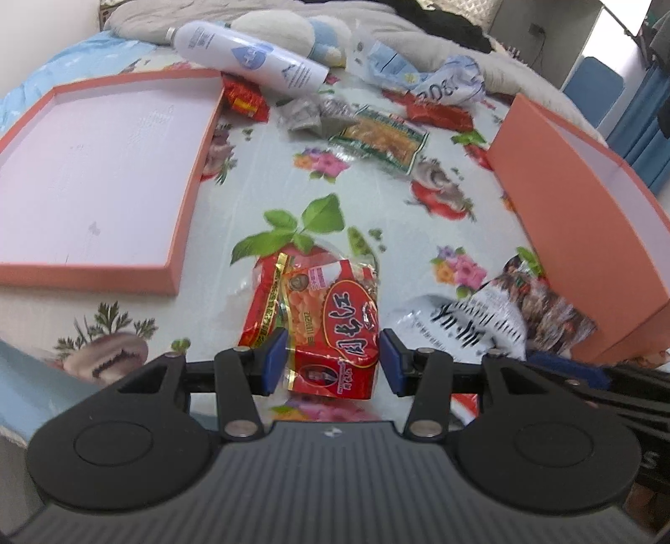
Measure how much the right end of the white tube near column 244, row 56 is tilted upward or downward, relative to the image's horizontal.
20° downward
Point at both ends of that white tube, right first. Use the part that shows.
column 319, row 88 and column 168, row 31
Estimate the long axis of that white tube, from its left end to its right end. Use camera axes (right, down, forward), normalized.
(0.88, 0.36, 0.32)
